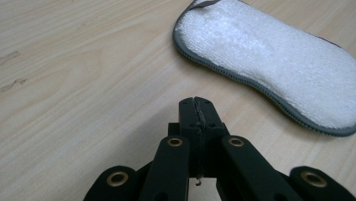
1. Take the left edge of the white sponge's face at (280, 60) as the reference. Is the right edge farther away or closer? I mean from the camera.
Farther away.
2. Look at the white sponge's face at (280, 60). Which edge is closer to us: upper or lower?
The lower edge.
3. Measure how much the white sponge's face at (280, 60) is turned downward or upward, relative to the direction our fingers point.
41° upward.
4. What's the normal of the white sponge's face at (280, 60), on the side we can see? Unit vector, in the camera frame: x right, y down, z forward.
x=0.10, y=-0.40, z=-0.91
